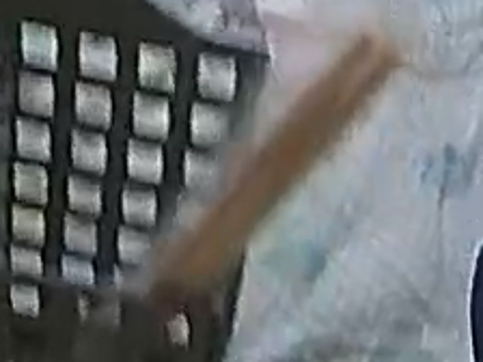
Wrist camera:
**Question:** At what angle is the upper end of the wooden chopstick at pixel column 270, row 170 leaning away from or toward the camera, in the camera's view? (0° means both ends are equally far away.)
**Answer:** Toward by 46 deg.

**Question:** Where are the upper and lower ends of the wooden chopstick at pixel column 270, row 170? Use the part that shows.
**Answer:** column 386, row 37 and column 150, row 300

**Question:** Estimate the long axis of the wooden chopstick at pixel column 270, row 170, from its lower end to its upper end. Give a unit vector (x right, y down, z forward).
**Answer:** x=0.45, y=-0.52, z=-0.72

